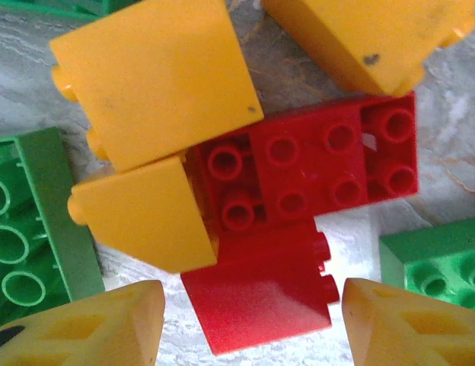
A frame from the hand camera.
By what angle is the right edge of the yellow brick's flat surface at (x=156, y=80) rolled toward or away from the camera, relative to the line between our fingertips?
2° away
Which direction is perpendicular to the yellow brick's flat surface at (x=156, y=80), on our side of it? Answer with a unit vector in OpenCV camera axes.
[0.00, 0.33, -0.94]
